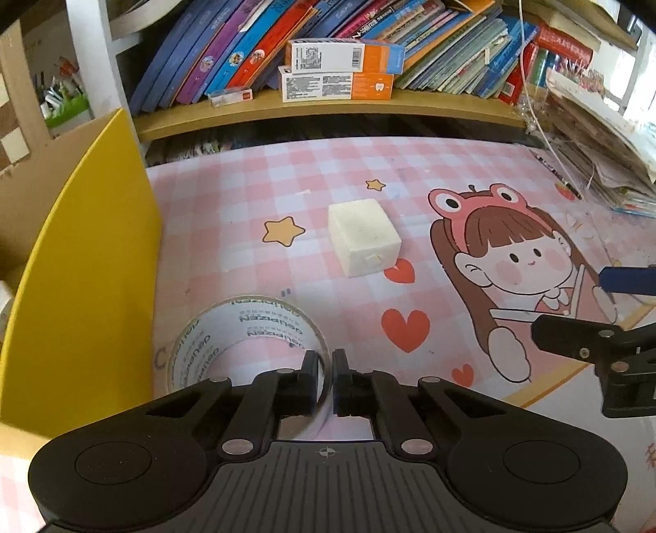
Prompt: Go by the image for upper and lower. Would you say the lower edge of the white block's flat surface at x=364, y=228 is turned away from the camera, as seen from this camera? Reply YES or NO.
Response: NO

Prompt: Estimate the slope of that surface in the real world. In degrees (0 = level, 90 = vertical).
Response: 2 degrees.

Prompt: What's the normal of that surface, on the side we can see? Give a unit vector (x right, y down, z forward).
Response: x=0.03, y=-0.60, z=-0.80

